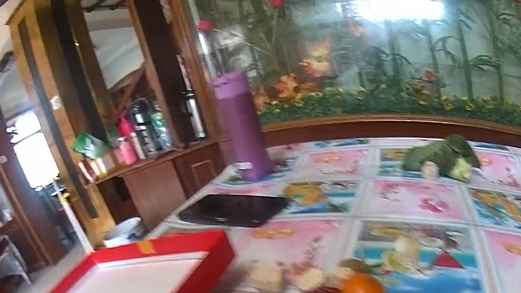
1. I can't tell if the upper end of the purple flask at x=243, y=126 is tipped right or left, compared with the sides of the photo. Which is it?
left
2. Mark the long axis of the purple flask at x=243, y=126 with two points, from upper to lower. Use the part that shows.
x=226, y=73 and x=259, y=179
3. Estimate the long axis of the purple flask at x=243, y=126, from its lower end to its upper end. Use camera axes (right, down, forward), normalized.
(-0.26, -0.95, -0.16)
